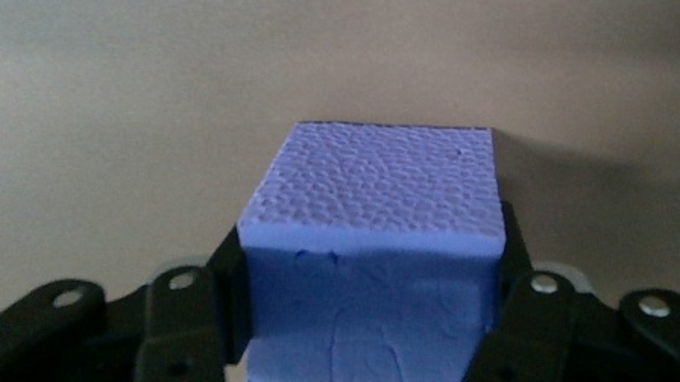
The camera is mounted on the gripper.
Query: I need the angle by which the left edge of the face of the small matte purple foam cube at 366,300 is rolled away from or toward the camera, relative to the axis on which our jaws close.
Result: away by 1°
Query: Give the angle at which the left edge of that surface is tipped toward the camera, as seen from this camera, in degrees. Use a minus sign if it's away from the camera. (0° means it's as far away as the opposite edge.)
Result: -7
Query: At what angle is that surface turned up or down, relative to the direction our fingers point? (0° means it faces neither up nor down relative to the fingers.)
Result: down by 6°
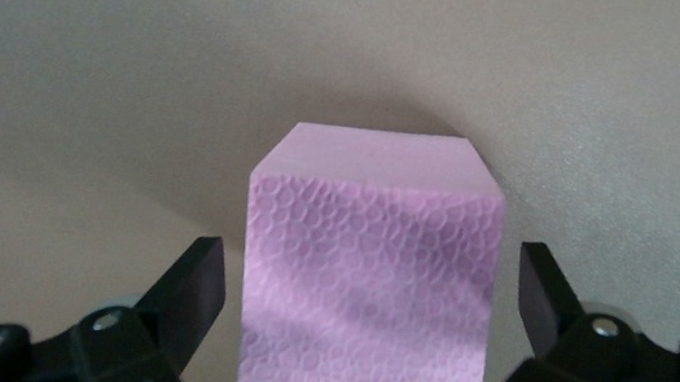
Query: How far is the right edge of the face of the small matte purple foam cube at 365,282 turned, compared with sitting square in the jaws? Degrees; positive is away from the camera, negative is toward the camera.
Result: 4
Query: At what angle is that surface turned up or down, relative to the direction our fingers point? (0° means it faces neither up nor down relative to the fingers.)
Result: up by 2°
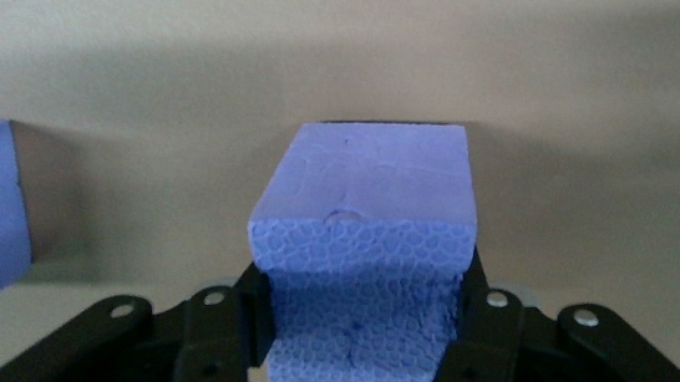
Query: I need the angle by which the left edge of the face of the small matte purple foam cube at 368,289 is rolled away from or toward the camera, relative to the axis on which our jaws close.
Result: 0°
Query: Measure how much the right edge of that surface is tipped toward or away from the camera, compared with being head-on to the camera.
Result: toward by 4°
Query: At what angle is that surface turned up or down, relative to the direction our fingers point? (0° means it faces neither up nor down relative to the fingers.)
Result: down by 14°
